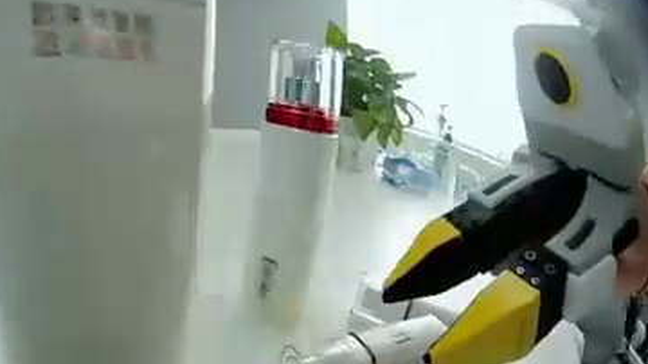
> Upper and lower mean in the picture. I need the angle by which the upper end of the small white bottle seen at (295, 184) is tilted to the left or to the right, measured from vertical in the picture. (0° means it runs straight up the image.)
right by 7 degrees
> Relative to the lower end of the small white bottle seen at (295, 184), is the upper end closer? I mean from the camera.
yes
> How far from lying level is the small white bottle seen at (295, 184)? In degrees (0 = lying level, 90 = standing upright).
87 degrees
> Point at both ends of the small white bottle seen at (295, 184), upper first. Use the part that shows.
(304, 44) and (268, 323)
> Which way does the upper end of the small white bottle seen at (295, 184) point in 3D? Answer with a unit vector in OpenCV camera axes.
x=0.18, y=-0.97, z=-0.14
